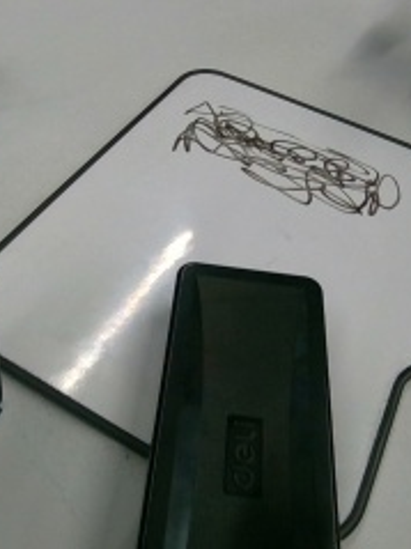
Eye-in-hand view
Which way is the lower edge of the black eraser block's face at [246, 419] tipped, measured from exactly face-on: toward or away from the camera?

Toward

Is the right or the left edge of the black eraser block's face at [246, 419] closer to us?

Left

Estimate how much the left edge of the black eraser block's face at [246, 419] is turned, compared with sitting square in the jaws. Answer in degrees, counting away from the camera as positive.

-5

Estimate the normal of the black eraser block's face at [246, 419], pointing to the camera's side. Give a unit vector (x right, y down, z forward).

[0.11, -0.60, -0.80]

